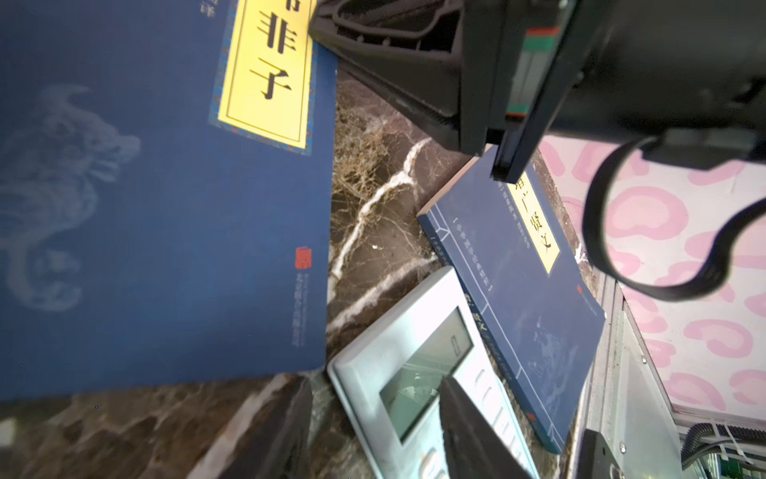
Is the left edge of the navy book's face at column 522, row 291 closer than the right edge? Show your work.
Normal (right, down, forward): x=0.58, y=-0.15, z=-0.80
Result: yes
